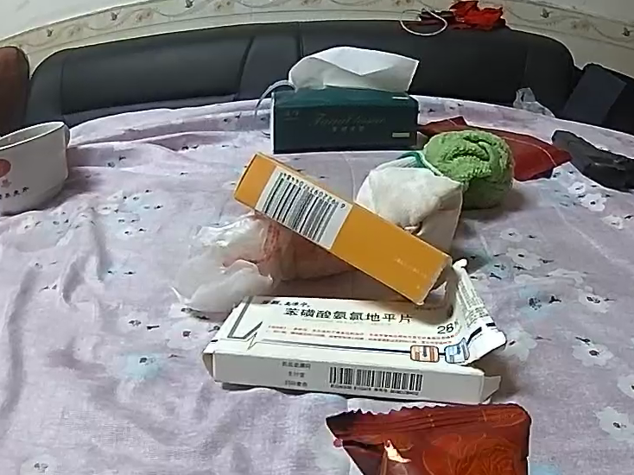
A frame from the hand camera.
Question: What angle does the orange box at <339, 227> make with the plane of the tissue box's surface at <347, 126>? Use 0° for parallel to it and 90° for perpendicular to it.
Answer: 31°.

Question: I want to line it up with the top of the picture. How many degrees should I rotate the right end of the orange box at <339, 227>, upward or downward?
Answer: Turn it up by 31°.

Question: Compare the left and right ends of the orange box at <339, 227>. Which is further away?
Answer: Left.

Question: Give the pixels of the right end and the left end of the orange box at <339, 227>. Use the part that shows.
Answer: <435, 285> and <244, 172>

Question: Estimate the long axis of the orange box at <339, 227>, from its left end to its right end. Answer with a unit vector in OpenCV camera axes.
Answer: (0.81, 0.49, -0.32)

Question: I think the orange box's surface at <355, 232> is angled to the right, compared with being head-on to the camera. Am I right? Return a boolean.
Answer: False

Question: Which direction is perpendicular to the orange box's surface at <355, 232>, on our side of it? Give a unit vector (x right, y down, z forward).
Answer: (-0.37, 0.00, -0.93)

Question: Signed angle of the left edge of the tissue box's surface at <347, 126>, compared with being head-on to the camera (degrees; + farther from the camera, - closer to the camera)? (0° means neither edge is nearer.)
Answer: -7

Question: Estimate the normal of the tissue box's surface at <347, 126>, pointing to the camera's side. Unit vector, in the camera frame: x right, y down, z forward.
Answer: (0.07, 0.30, -0.95)

